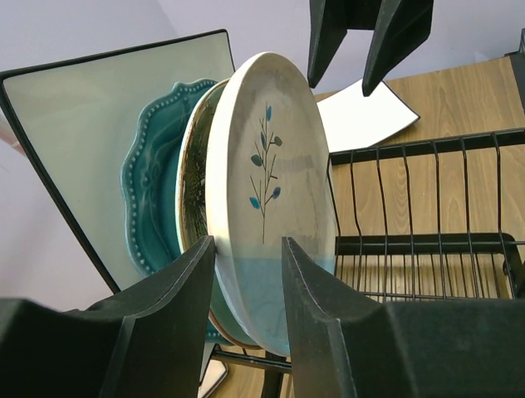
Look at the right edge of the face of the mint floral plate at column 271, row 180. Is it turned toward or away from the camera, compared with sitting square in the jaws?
away
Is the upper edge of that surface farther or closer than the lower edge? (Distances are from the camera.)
farther
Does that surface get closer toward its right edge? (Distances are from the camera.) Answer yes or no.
no
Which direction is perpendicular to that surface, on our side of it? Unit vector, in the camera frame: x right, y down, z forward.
[0.88, -0.07, -0.47]
